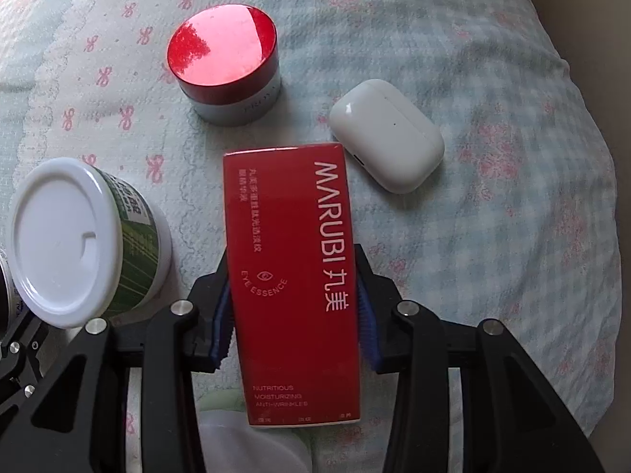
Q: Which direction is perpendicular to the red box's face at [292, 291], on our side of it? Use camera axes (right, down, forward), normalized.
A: x=0.05, y=0.01, z=-1.00
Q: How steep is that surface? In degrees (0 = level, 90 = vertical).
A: 6 deg
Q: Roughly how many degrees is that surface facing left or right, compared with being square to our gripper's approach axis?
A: 2 deg left
